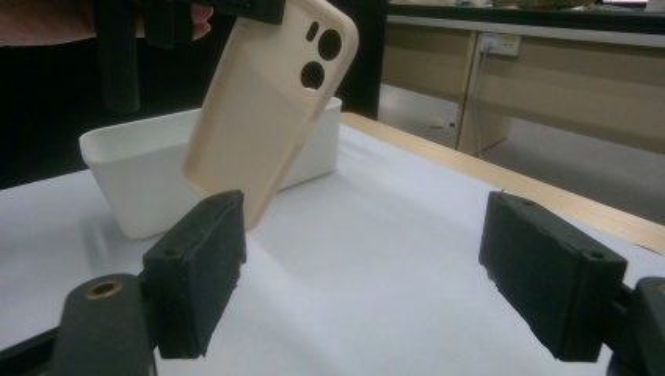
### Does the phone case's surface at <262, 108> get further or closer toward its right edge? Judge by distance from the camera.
closer

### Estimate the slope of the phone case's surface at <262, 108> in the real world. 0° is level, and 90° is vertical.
70°

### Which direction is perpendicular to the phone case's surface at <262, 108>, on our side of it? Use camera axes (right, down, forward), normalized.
(-0.50, 0.13, -0.86)

